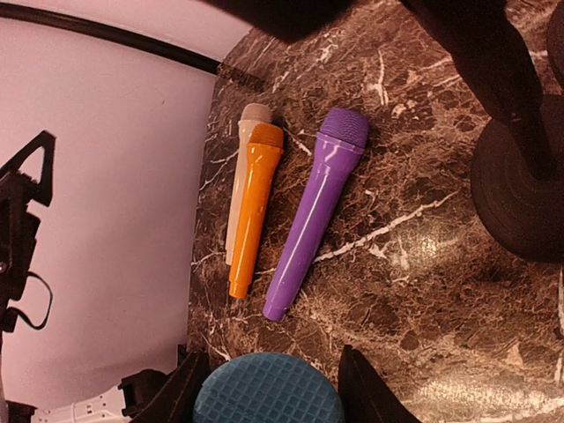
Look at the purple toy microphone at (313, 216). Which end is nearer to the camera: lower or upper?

Upper.

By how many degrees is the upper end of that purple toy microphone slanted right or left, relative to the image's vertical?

Right by 21 degrees.

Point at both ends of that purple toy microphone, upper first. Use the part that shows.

(351, 110) and (271, 320)

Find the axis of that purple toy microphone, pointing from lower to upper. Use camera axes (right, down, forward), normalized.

[0.31, -0.90, -0.31]

